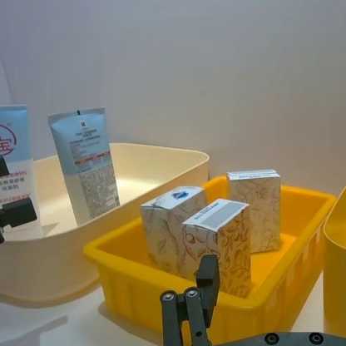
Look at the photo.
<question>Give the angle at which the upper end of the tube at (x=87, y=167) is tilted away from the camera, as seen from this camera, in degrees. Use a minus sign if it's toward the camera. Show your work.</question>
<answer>Ends: upper (x=76, y=109); lower (x=99, y=221)
Axis, lower to upper (right, down, forward): (-0.13, -0.98, -0.13)
Result: -5</answer>
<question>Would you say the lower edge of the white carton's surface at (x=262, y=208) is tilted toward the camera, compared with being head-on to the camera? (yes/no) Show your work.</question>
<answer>Normal (right, down, forward): (-0.01, 0.26, -0.97)
Result: no</answer>
